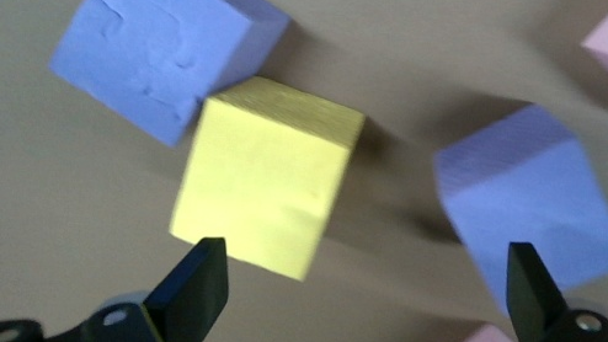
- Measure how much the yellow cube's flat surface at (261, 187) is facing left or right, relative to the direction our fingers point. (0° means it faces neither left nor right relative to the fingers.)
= 2° left
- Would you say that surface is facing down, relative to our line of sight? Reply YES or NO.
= YES
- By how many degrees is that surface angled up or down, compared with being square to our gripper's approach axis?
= 4° down
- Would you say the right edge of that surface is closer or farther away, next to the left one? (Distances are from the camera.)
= closer
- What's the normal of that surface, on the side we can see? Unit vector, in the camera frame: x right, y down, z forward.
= (-0.22, 0.33, -0.92)
